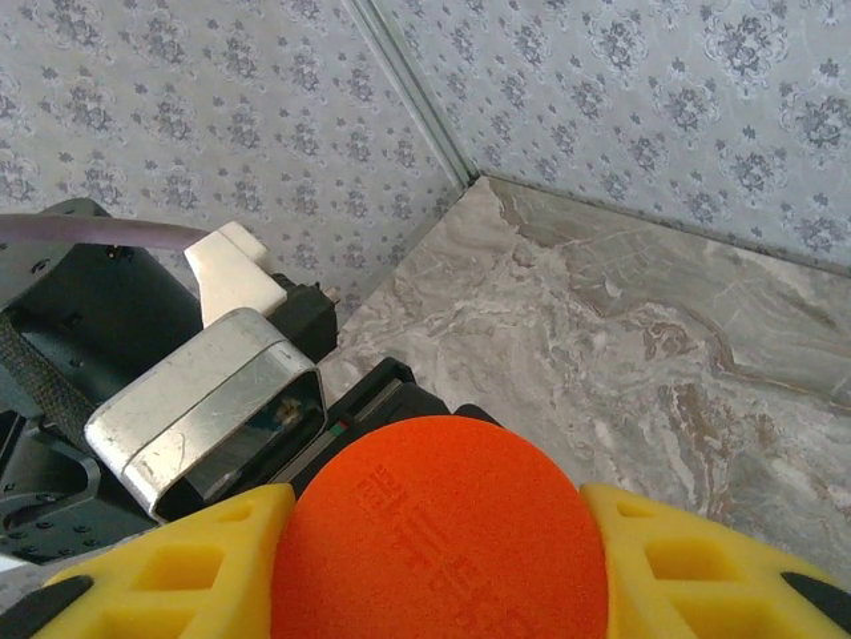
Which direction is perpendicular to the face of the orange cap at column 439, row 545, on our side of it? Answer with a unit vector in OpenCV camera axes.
[-0.03, -0.53, -0.85]
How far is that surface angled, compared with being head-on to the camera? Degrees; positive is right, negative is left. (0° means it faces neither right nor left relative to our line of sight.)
0
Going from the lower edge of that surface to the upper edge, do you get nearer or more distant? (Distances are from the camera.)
more distant
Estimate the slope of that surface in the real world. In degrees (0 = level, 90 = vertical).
28°
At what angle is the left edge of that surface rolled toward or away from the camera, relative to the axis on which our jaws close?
away by 1°
